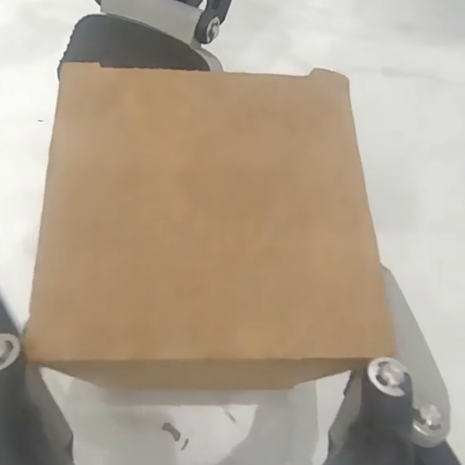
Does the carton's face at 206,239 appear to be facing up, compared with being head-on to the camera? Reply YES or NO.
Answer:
YES
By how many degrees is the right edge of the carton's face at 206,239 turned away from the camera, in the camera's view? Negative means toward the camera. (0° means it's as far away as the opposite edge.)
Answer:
3
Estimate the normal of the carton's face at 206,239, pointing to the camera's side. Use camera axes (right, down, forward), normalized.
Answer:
[0.12, -0.37, -0.92]
